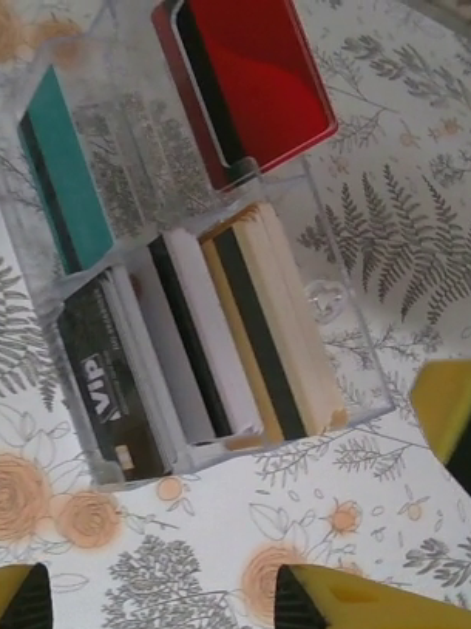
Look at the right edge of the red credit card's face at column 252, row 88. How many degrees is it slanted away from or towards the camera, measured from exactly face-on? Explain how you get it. Normal (right, down, forward): (-0.42, 0.03, -0.91)
Result: 25 deg towards
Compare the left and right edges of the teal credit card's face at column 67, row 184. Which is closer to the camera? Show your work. Normal (right, down, forward): (-0.74, 0.20, -0.64)
Result: right
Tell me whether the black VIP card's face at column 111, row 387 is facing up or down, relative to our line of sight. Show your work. Normal (right, down, forward): (-0.65, 0.17, -0.74)
Result: down
